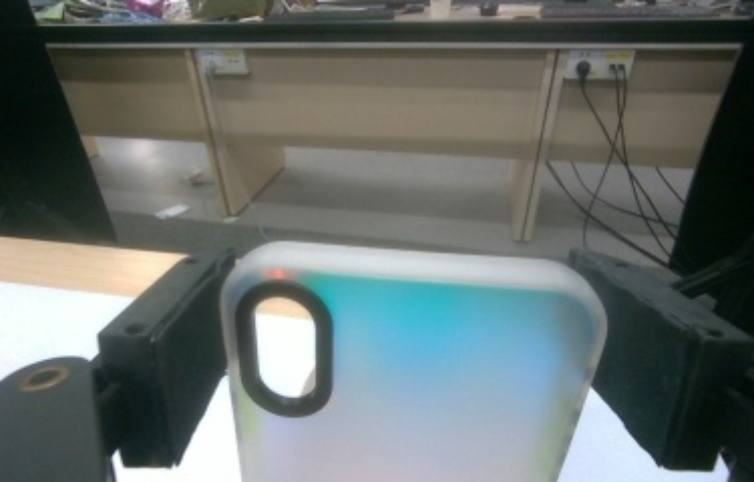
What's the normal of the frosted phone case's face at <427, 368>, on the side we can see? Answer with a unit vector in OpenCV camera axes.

x=-0.03, y=0.34, z=-0.94

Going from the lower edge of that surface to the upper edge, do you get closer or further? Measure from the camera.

closer

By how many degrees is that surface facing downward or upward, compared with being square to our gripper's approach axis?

downward by 2 deg

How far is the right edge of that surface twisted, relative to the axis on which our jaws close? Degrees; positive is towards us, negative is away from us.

4

